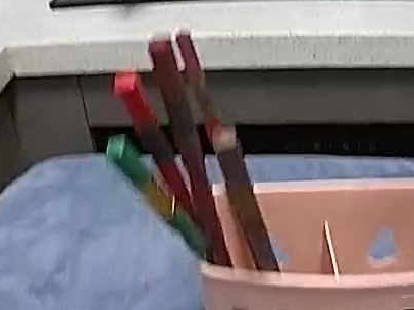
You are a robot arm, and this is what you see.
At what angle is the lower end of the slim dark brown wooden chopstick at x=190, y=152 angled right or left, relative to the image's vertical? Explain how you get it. Ends: lower x=222, y=267; upper x=158, y=37
Result: 16° right
